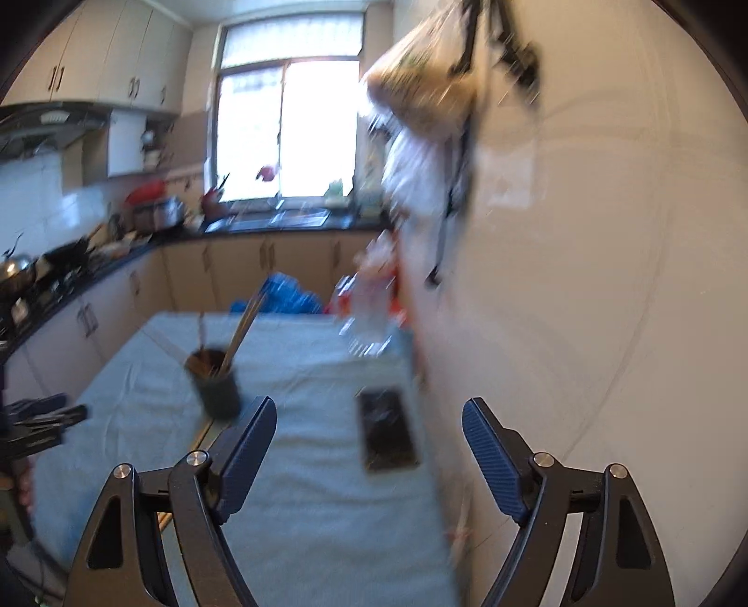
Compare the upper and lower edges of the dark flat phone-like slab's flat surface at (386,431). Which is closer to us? Lower.
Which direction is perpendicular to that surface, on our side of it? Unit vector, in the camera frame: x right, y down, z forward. (-0.02, -0.90, -0.45)
